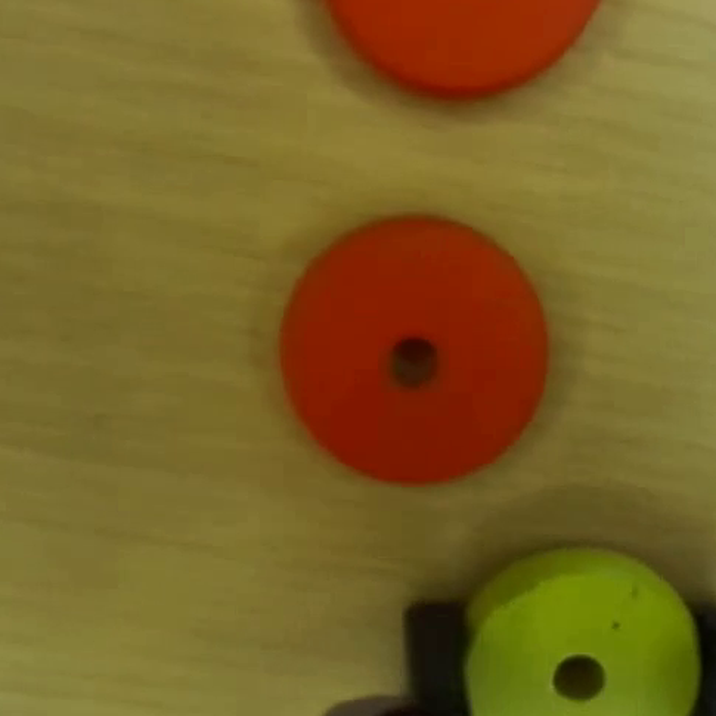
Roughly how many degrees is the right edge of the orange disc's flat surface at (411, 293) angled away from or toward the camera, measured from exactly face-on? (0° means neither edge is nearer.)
4 deg away from the camera.

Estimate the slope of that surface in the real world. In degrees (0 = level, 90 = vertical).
0 deg.

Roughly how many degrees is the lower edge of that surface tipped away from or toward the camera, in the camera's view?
8 deg away from the camera.

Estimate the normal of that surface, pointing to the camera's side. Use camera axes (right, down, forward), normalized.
x=0.02, y=0.20, z=-0.98

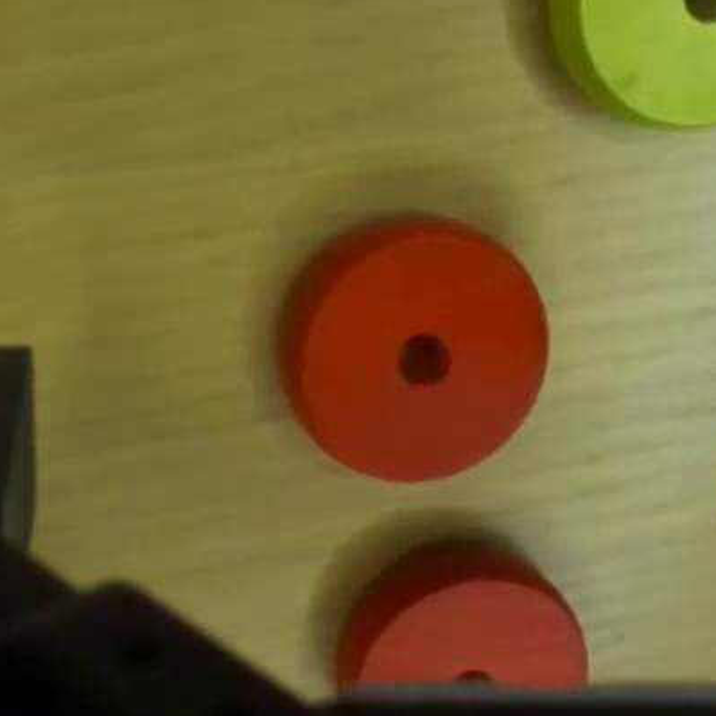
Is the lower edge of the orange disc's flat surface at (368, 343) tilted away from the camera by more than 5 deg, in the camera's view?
Yes.

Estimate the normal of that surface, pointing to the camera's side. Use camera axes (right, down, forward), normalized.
x=0.26, y=0.33, z=-0.91

